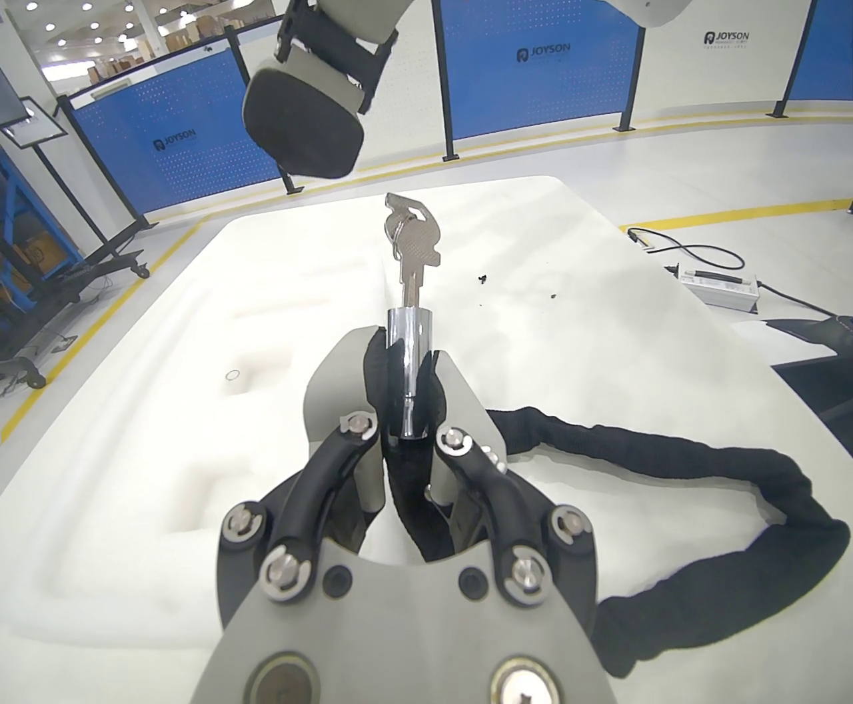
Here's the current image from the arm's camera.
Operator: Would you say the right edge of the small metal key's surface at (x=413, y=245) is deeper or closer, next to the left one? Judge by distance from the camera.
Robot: Deeper
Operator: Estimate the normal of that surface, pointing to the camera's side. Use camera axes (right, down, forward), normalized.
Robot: (0.40, -0.01, -0.92)
